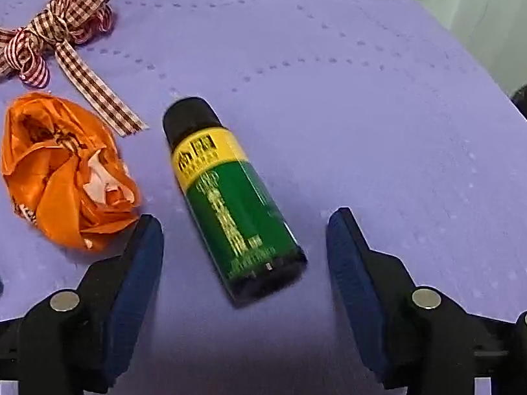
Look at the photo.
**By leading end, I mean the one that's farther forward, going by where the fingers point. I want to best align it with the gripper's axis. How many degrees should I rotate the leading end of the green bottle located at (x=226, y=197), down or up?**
Turn it down by 35 deg.

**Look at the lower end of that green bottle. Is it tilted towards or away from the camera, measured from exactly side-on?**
Towards.

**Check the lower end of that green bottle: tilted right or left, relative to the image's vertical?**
Right.

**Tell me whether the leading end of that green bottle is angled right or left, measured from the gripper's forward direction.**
Left.

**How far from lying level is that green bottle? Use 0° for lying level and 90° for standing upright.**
0 deg.

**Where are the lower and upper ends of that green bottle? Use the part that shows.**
(x=275, y=291) and (x=178, y=101)

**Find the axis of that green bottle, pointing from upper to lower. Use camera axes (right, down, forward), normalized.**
(0.45, 0.79, -0.42)

